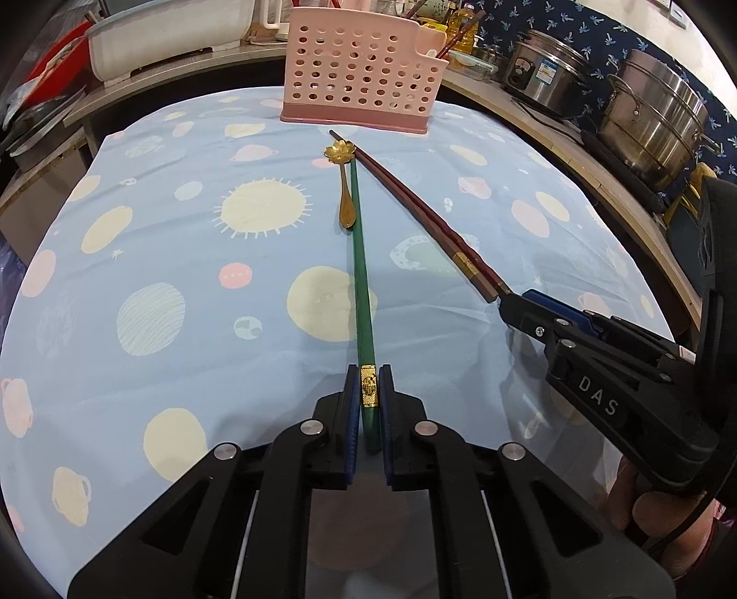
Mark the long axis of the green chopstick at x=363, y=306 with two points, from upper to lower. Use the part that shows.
x=352, y=158 and x=375, y=454
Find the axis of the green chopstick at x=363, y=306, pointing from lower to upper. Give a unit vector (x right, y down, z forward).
[-0.07, -0.82, 0.57]
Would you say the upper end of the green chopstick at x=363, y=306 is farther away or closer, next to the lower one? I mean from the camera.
farther away
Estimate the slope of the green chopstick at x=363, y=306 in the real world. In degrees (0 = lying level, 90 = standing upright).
2°
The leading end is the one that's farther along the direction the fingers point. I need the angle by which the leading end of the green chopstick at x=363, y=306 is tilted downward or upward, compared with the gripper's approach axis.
40° up
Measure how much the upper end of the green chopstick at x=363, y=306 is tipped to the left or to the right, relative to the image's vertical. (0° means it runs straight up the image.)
4° left
